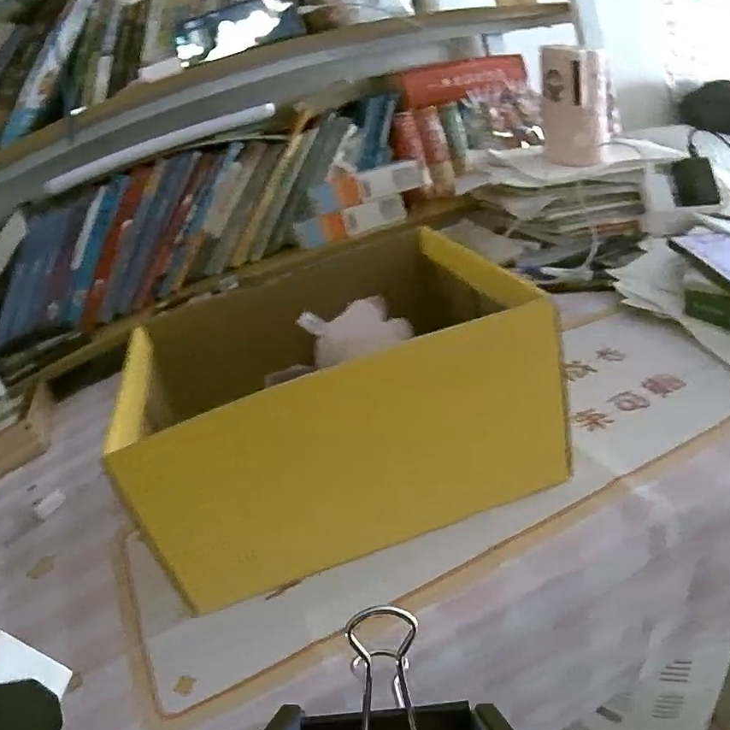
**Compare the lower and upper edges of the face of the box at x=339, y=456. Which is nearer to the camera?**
Upper

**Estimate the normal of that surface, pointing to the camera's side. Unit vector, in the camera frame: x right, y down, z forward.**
[0.23, 0.37, -0.90]

